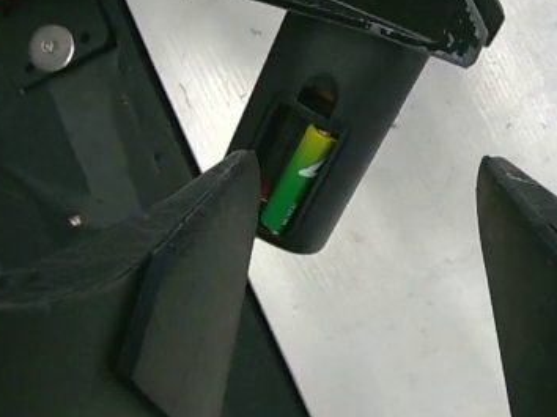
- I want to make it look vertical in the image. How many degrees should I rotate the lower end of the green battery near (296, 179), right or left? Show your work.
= Ends: lower (269, 230); upper (323, 130)
Result: Turn it 29° right.
